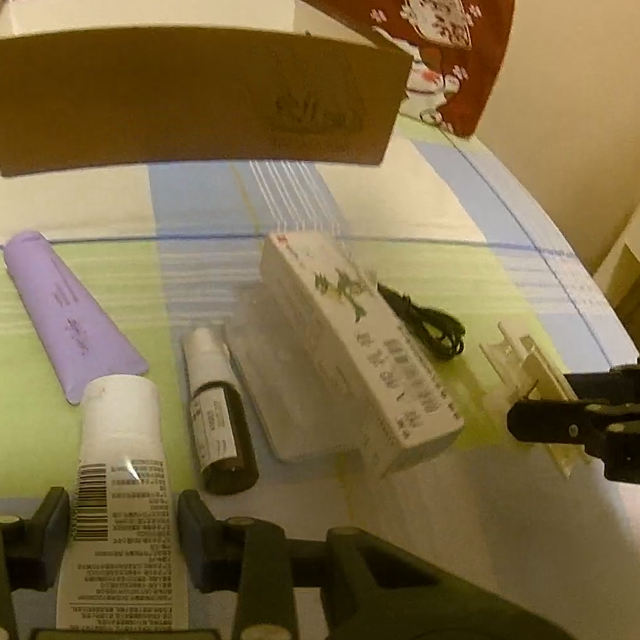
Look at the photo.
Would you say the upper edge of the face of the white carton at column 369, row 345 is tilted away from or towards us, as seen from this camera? Away.
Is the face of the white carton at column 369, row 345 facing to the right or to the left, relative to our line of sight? Right.
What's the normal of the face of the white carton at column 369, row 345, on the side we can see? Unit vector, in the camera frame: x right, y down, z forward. (0.31, -0.70, -0.65)
